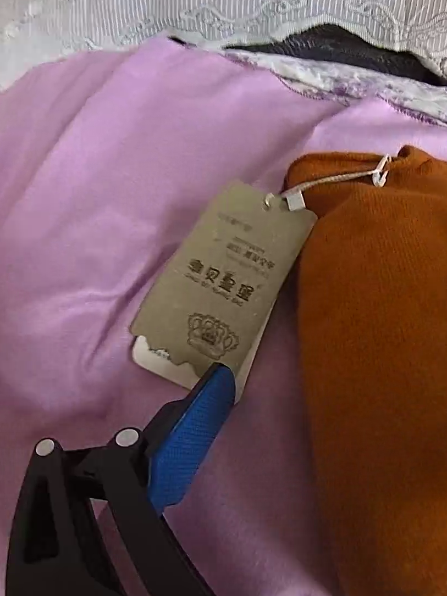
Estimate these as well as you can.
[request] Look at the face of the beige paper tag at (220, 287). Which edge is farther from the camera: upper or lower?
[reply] Upper
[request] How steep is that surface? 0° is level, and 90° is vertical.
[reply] 7 degrees
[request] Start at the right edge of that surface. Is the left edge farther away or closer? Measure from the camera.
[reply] Farther away
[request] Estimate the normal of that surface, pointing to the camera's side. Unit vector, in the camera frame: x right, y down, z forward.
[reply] [-0.20, -0.45, -0.87]
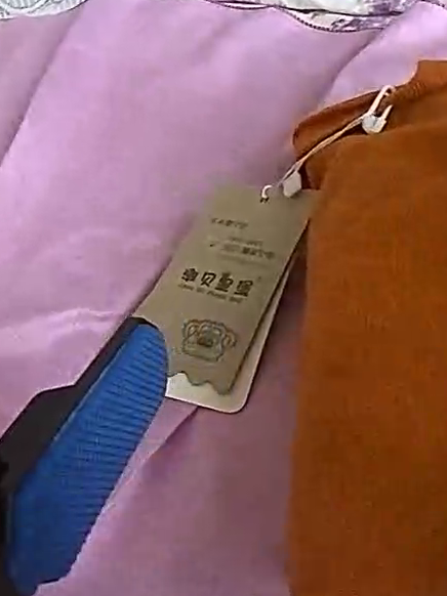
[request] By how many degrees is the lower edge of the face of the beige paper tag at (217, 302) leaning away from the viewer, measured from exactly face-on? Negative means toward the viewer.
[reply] -36
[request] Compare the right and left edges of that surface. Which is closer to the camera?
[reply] Right
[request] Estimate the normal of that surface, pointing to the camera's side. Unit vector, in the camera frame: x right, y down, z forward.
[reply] [-0.39, -0.55, -0.74]
